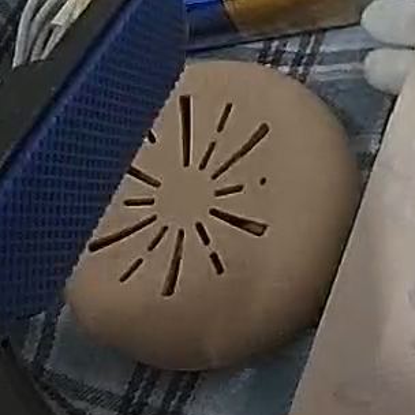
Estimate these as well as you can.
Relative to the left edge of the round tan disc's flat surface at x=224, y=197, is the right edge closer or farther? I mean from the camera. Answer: Closer
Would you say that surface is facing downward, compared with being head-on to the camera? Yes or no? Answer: No
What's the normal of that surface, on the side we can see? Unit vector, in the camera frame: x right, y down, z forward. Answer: (-0.50, -0.37, -0.79)
